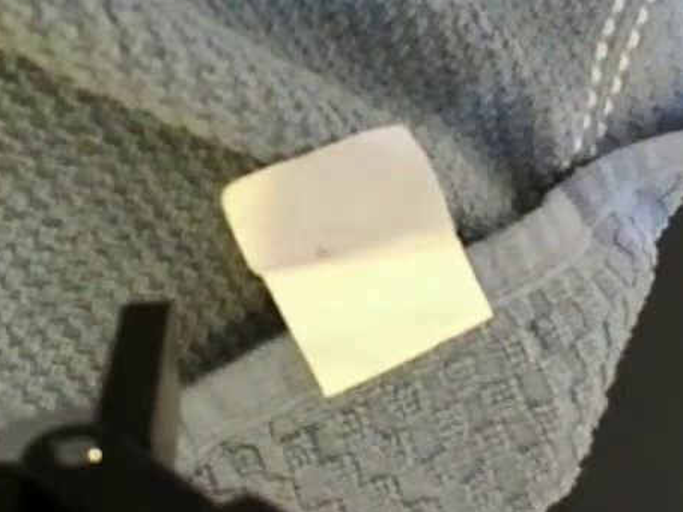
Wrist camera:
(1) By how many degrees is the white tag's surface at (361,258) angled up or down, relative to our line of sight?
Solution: down by 7°
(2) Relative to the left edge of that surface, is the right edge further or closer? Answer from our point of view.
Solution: further
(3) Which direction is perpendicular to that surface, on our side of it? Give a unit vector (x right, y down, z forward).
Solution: [0.43, 0.10, -0.90]
